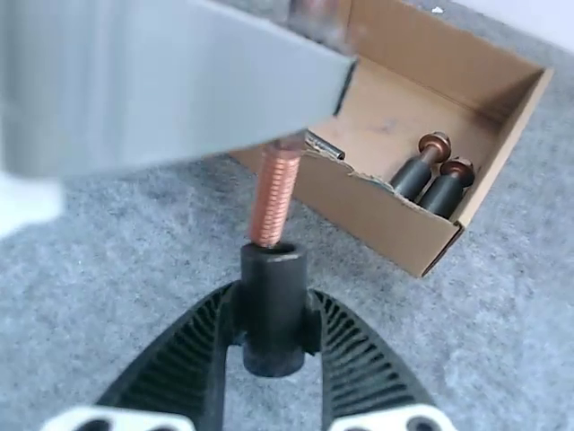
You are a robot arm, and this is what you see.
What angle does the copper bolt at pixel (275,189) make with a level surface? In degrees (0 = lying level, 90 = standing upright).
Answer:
62 deg.
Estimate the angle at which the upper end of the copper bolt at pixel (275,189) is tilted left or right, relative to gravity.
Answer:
6 deg right.
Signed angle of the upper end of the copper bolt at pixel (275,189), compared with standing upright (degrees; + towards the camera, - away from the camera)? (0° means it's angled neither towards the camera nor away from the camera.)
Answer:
-27
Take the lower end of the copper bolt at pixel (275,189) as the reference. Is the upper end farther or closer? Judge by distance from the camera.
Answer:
Closer.
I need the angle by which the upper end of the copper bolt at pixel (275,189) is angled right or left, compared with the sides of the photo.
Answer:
12 deg right.
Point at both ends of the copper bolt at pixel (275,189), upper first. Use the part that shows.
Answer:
(287,131) and (263,246)
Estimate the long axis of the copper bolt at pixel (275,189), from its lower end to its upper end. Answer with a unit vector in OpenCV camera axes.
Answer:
[0.20, -0.87, -0.45]
